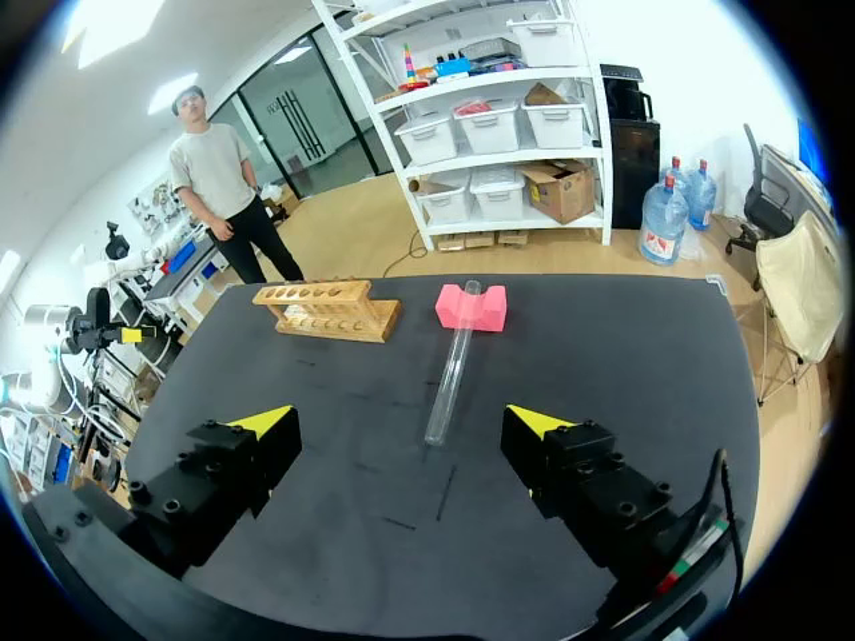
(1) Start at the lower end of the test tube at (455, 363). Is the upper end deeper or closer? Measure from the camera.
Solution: deeper
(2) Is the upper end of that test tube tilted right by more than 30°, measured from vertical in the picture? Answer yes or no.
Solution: no
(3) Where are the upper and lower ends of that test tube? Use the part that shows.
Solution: (474, 280) and (433, 445)
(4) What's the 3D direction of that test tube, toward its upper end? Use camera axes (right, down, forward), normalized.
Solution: x=0.25, y=-0.88, z=0.40
